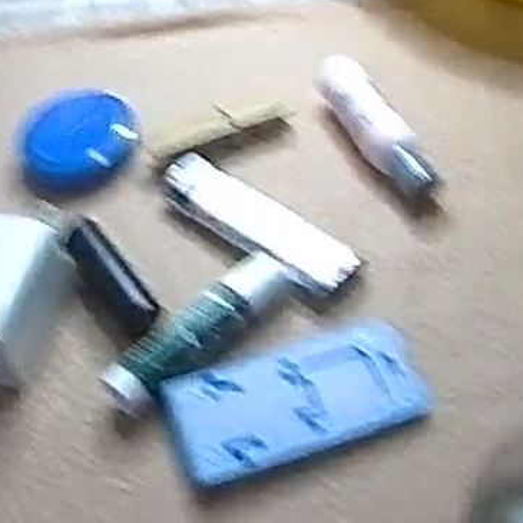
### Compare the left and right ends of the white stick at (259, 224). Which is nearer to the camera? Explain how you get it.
Ends: right (353, 278); left (165, 171)
Axis, left to right (right, down, forward): (0.75, 0.45, -0.48)
Result: Right

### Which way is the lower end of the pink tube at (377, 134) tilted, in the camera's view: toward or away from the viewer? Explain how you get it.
Ends: lower (432, 206); upper (322, 62)
Axis, upper to lower (right, down, forward): (0.44, 0.74, -0.52)
Result: Toward

